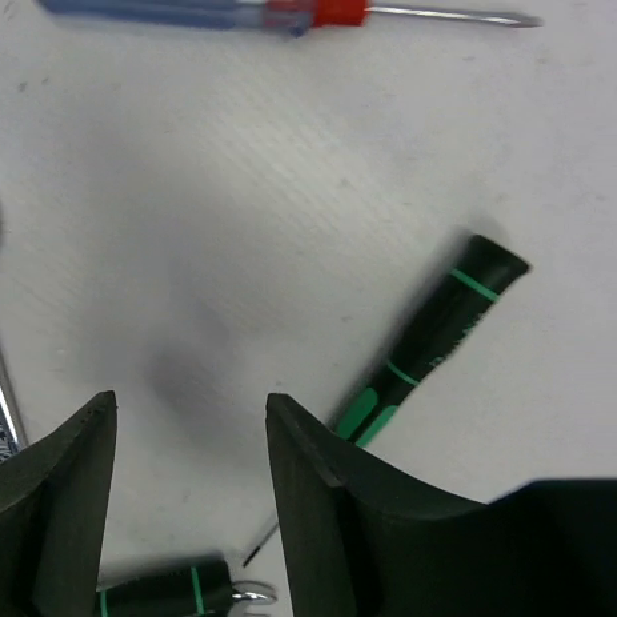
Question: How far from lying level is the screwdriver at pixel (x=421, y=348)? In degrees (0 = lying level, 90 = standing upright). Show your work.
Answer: Ends: upper (x=505, y=248); lower (x=344, y=440)
Axis, lower to upper (right, down, forward): (0.57, -0.80, -0.19)
Up: (0.26, 0.33, -0.91)
Result: 4°

